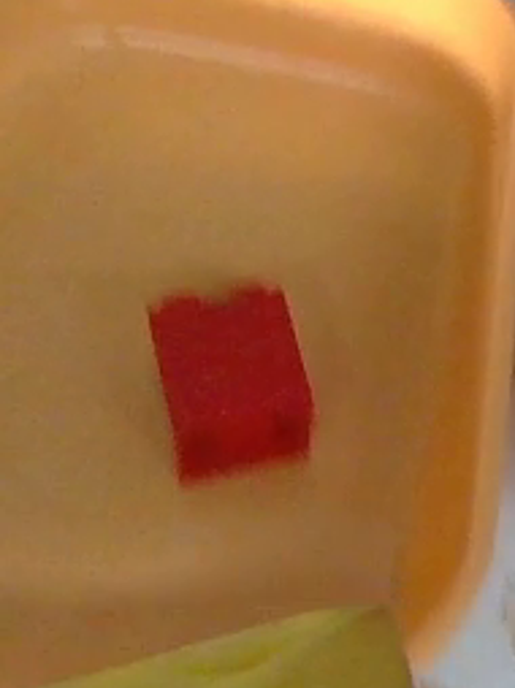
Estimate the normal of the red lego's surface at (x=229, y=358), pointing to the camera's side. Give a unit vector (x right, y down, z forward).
x=-0.04, y=-0.47, z=-0.88

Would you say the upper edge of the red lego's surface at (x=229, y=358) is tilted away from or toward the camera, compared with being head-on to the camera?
away

